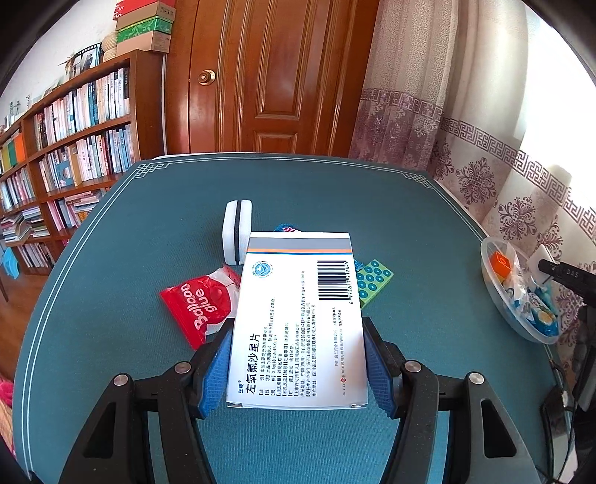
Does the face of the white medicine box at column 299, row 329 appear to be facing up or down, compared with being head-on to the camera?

up

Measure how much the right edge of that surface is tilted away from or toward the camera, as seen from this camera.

2 deg away from the camera

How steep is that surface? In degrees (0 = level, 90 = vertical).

10 deg

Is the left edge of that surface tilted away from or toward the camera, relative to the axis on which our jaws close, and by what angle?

1 deg toward the camera

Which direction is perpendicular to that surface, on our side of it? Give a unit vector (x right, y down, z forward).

x=0.02, y=-0.64, z=-0.76

